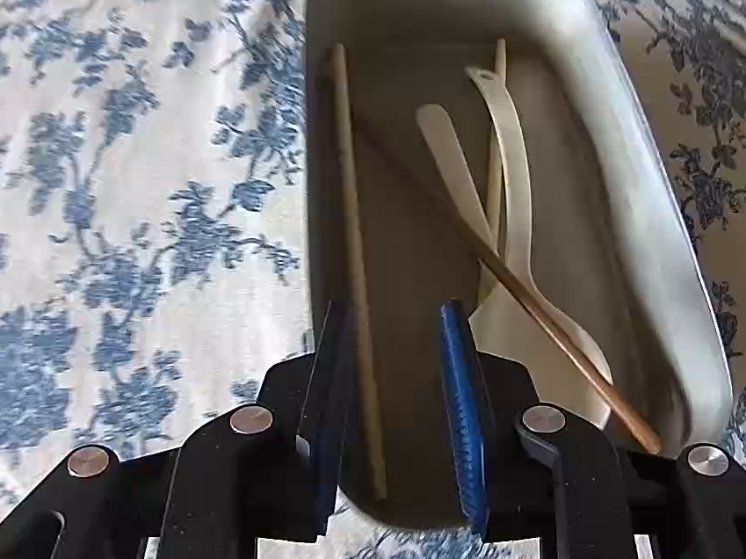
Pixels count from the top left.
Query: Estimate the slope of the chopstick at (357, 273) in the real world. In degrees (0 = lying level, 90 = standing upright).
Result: 5 degrees
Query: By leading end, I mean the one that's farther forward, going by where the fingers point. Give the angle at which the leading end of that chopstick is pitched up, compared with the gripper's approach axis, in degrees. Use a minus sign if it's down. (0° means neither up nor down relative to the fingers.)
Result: 50
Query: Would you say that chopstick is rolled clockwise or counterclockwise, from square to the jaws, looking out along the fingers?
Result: counterclockwise
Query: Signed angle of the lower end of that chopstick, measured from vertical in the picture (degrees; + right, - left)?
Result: 6
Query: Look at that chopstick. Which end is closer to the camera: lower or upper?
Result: lower
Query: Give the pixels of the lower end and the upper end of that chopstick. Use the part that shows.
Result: (382, 499) and (337, 44)
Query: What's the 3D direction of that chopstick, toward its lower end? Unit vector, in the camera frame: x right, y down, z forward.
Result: x=0.10, y=0.96, z=-0.24
